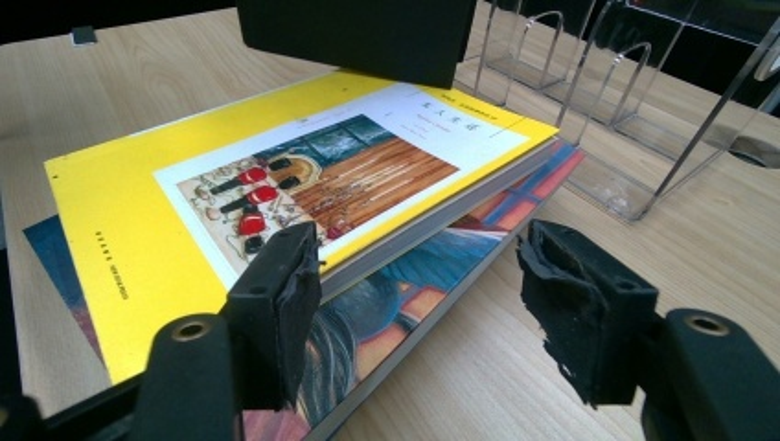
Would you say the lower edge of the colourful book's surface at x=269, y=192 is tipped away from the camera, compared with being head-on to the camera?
No
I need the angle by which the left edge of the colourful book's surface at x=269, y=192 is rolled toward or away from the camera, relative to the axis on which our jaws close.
1° away from the camera
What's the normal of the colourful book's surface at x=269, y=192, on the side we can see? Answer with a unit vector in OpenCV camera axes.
(0.00, -0.71, -0.70)
